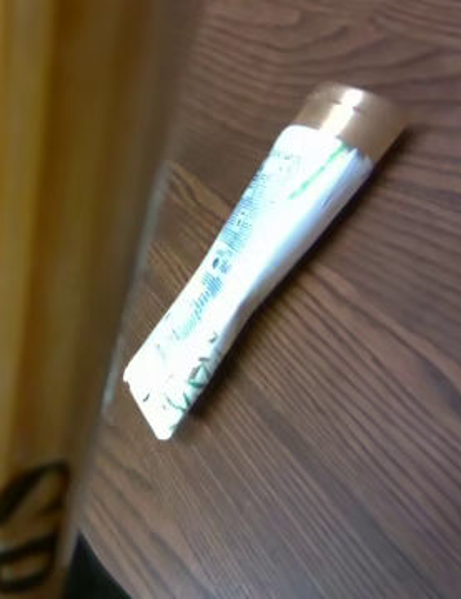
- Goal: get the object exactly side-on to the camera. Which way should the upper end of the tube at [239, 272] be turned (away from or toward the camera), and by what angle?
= turn it away from the camera by 6°
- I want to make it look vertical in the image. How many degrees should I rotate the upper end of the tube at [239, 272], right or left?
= turn it left by 36°
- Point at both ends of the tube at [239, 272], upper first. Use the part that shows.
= [370, 94] and [131, 418]
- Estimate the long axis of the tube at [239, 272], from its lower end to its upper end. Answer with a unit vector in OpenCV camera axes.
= x=0.55, y=-0.82, z=-0.14
